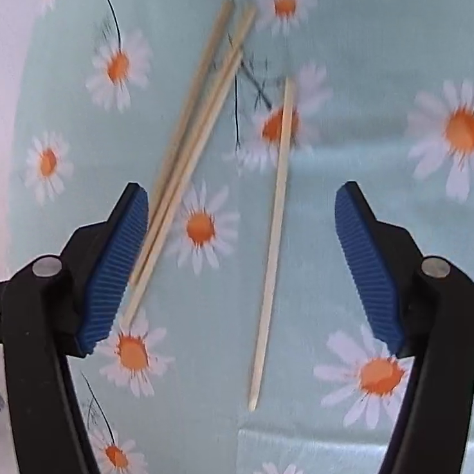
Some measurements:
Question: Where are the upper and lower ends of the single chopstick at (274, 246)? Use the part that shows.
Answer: (290, 78) and (251, 411)

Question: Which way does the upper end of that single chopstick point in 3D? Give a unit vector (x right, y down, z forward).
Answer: (0.11, -0.99, -0.10)

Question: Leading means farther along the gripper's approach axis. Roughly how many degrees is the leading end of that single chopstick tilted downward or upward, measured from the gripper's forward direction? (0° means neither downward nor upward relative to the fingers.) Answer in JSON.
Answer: {"direction": "up", "degrees": 60}

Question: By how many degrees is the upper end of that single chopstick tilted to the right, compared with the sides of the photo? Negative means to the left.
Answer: 7

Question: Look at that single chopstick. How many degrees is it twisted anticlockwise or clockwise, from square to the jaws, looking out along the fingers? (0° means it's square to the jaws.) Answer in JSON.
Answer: {"direction": "clockwise", "degrees": 7}

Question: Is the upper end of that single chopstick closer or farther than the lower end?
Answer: Closer.

